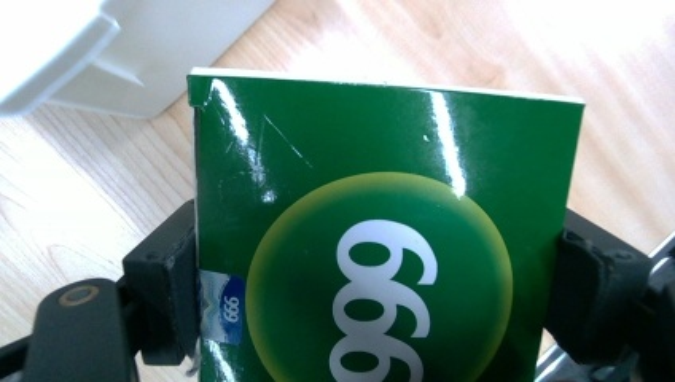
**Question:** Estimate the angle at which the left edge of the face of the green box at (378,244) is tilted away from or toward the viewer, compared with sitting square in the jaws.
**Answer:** 1° toward the viewer.

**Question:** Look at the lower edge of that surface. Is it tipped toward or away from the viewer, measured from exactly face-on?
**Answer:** Away from the viewer.

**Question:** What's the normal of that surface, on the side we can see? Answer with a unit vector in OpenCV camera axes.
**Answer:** (0.02, 0.18, -0.98)

